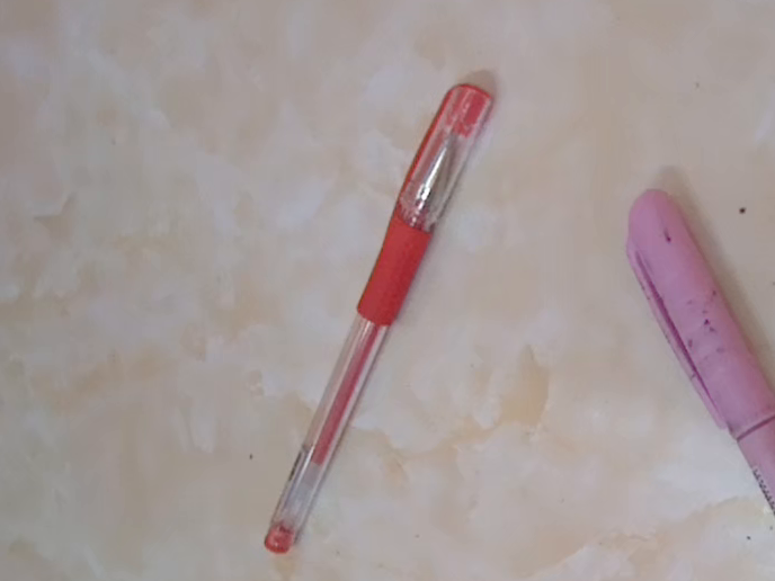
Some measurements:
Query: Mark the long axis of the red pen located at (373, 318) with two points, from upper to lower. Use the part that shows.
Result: (472, 82) and (275, 552)
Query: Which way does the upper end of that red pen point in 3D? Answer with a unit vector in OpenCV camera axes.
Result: [0.39, -0.85, -0.35]
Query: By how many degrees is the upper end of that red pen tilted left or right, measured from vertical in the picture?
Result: Right by 23 degrees.
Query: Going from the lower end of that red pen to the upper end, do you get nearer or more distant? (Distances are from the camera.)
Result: Nearer.
